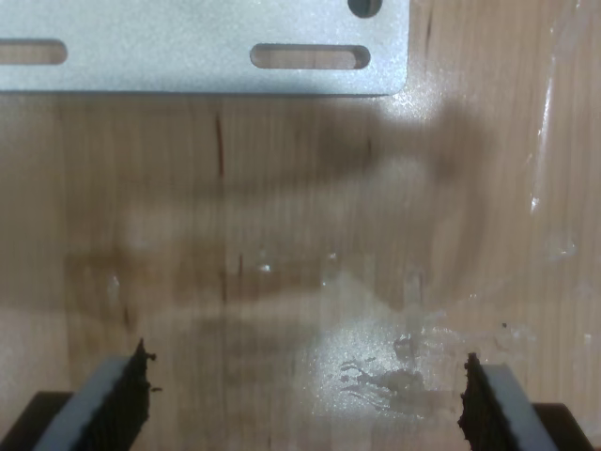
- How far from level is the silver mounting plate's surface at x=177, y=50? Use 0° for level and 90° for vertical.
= 1°.
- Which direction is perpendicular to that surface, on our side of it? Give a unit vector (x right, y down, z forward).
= [0.11, 0.19, -0.98]
